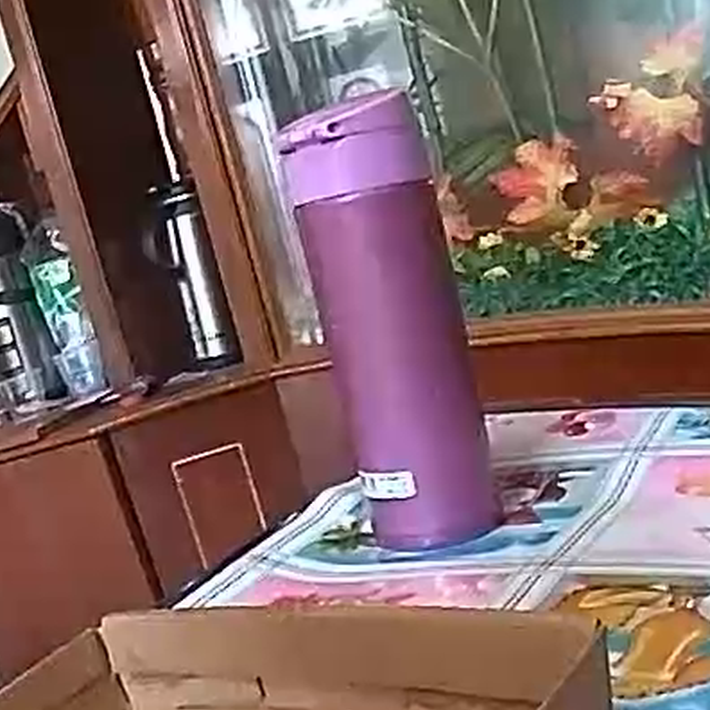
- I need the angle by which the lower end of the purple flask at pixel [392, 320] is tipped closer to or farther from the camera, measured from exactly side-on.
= 5° farther
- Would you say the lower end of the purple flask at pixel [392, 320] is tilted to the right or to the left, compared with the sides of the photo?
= right
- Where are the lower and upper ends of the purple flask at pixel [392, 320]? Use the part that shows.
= [442, 549] and [339, 96]
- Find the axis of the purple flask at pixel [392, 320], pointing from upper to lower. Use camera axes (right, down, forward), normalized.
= x=0.22, y=0.97, z=0.12
